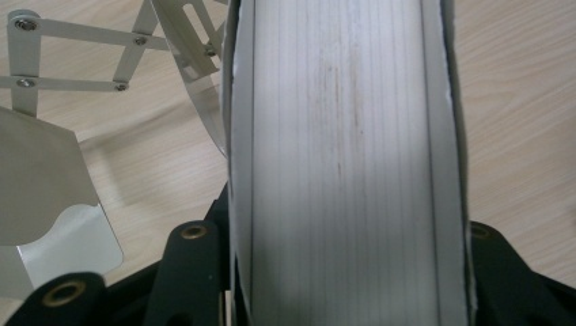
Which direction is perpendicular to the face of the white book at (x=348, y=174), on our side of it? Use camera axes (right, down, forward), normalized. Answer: (-0.11, -0.06, -0.99)
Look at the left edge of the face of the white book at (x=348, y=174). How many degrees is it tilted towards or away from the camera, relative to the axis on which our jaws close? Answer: Away from the camera by 6 degrees
